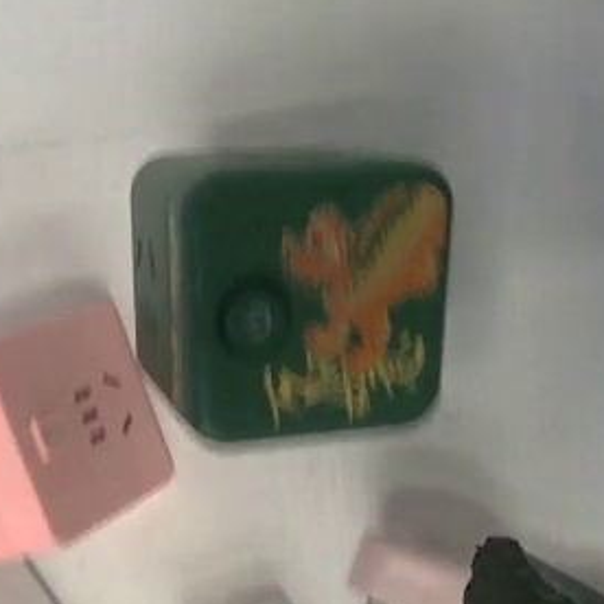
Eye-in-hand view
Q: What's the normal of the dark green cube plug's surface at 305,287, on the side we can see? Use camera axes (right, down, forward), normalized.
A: (0.32, 0.25, -0.92)
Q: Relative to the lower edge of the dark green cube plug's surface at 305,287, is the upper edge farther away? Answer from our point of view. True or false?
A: False.
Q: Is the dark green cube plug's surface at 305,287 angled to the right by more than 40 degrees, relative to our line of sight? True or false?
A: False.
